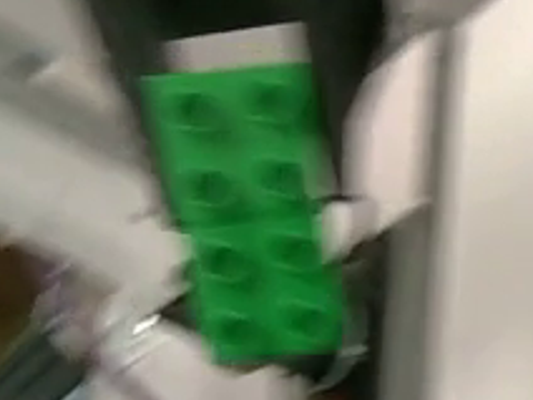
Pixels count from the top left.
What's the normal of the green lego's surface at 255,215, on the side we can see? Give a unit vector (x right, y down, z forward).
(-0.08, 0.02, -1.00)
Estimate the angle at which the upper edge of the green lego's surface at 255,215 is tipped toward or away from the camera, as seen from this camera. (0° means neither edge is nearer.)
2° toward the camera
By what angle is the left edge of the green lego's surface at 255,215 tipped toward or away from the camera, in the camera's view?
5° away from the camera
